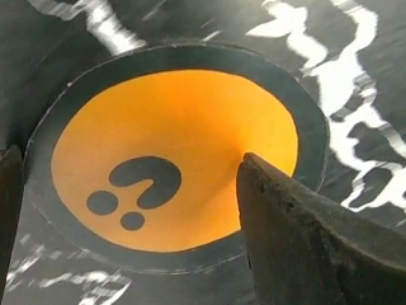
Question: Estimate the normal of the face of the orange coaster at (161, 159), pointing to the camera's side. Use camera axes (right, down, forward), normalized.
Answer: (0.16, 0.54, -0.82)

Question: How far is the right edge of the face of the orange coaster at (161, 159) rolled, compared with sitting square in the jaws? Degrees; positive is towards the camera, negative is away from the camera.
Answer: -3

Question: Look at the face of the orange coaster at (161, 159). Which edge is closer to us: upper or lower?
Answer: Upper.

